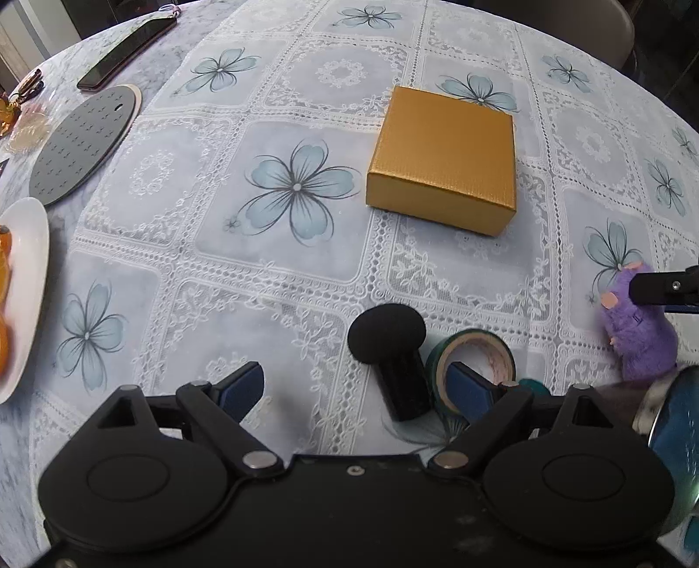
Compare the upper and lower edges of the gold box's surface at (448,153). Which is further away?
Upper.
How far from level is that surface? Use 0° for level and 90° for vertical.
1 deg.
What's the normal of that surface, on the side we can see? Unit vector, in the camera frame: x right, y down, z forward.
[-0.03, -0.30, -0.95]
